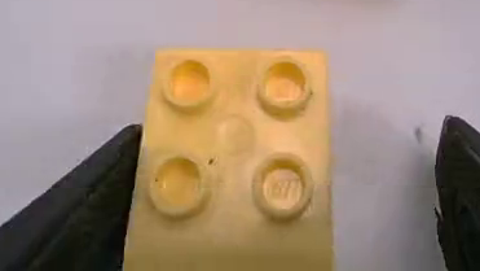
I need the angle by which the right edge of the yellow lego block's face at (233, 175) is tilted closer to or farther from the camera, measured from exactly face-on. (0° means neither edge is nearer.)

3 degrees closer.

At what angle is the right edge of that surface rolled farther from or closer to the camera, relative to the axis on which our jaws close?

3 degrees farther.

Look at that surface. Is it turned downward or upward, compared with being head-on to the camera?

Up.

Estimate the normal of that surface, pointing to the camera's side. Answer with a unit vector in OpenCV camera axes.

(-0.04, -0.22, -0.97)

